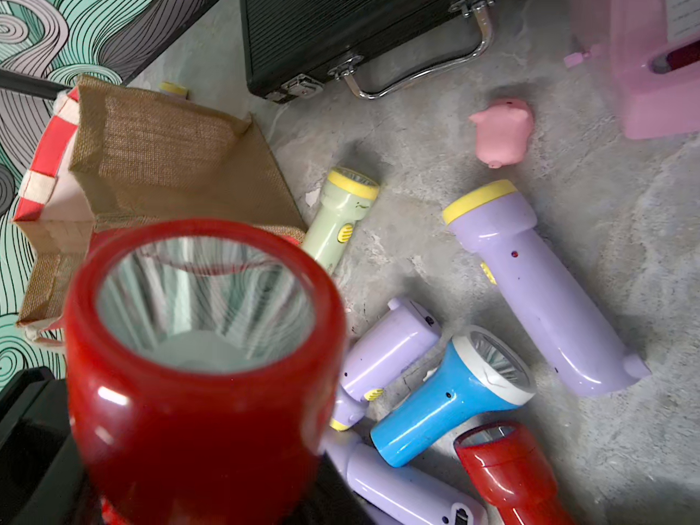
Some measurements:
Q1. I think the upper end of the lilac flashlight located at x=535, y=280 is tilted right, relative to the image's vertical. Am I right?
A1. no

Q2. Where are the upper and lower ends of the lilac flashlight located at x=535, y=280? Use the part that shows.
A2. x=474, y=191 and x=612, y=392

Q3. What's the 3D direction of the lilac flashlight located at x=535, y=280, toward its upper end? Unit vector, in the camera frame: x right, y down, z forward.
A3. x=-0.42, y=-0.90, z=0.11

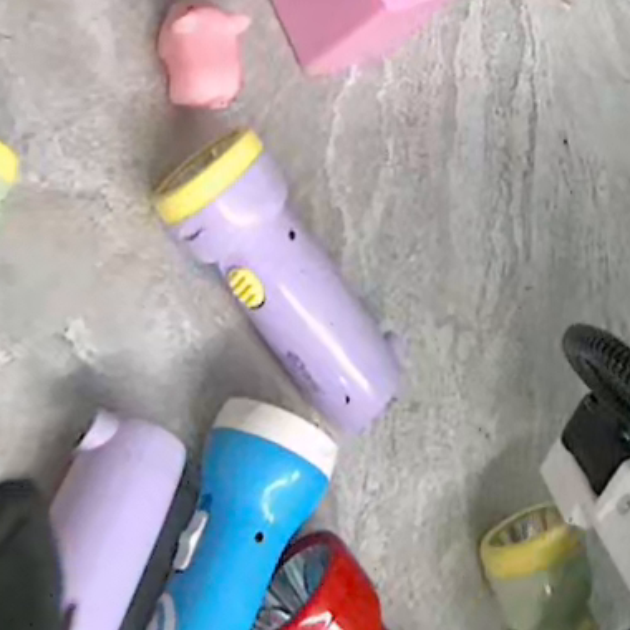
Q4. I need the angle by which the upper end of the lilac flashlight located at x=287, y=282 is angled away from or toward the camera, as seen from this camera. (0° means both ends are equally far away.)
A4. 19 degrees toward

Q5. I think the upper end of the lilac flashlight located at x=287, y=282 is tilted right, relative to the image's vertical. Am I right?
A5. no

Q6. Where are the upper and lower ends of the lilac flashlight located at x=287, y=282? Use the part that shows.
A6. x=198, y=152 and x=379, y=415

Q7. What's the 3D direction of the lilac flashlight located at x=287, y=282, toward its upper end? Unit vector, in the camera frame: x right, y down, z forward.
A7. x=-0.58, y=-0.74, z=-0.35

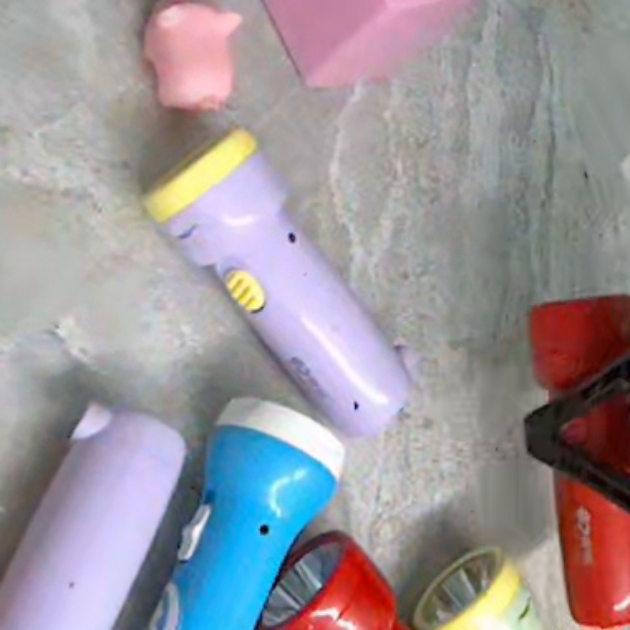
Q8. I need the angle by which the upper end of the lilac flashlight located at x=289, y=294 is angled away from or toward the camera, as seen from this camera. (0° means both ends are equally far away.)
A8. 13 degrees toward

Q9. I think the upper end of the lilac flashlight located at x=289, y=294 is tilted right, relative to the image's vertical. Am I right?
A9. no

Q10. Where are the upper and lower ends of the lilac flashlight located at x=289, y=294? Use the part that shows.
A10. x=184, y=163 and x=392, y=423

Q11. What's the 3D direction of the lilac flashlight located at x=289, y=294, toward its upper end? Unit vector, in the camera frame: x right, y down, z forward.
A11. x=-0.62, y=-0.74, z=-0.25

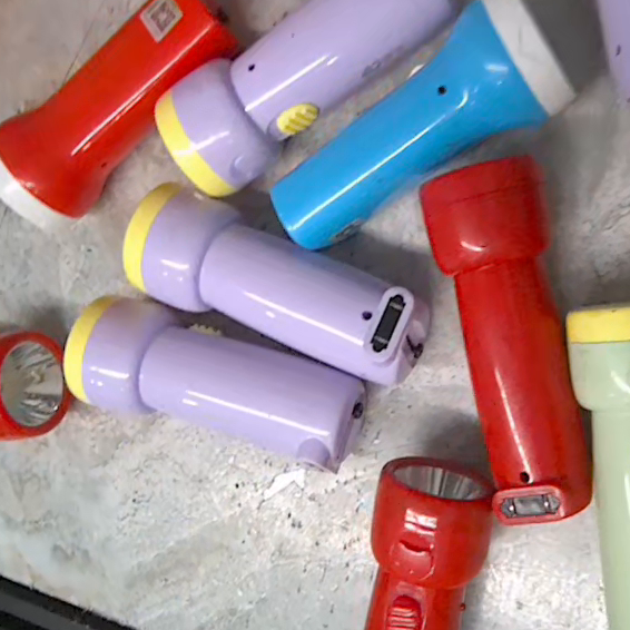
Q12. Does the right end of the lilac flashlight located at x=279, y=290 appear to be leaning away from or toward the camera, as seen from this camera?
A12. toward

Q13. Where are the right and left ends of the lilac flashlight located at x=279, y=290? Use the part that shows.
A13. x=420, y=353 and x=129, y=223

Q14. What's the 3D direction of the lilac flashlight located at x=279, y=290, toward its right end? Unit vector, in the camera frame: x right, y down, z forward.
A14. x=0.87, y=0.37, z=-0.33

